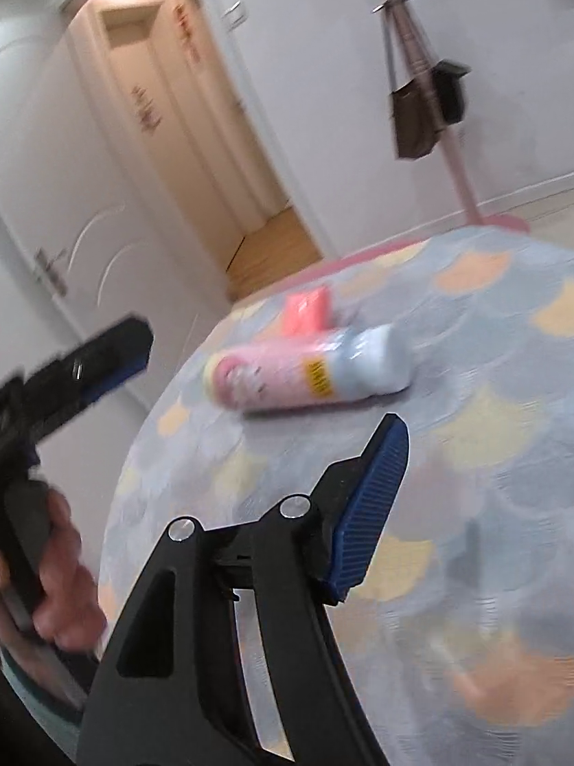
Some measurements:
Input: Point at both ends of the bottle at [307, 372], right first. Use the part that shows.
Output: [412, 357] and [203, 385]
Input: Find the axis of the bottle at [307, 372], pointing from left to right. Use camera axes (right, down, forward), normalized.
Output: [0.77, -0.10, -0.63]
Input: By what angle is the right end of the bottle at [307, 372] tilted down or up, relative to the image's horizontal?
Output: 8 degrees up
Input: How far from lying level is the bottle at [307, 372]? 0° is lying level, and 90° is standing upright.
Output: 4 degrees
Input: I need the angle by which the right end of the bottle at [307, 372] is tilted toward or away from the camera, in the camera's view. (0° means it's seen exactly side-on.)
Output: 39 degrees toward the camera
